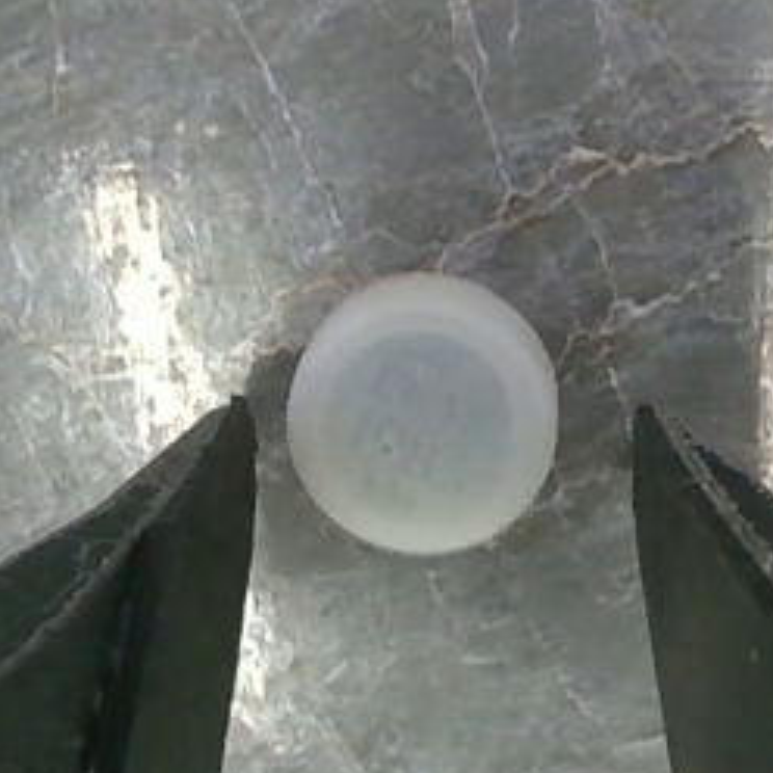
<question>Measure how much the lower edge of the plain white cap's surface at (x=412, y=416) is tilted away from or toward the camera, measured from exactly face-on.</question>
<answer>6° away</answer>
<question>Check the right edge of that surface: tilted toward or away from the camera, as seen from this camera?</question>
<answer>toward</answer>
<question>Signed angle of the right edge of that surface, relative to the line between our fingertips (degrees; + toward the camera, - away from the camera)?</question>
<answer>10</answer>
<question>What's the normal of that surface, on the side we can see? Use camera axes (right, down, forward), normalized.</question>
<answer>(-0.23, 0.09, -0.97)</answer>
